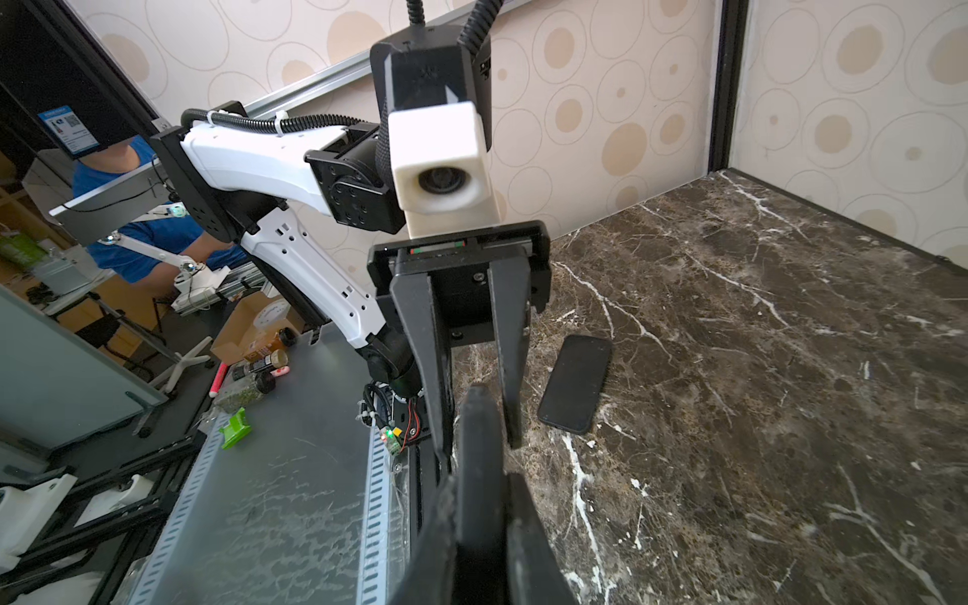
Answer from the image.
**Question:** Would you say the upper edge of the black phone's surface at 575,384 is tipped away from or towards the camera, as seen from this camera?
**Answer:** away from the camera

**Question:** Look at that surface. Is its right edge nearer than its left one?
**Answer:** yes

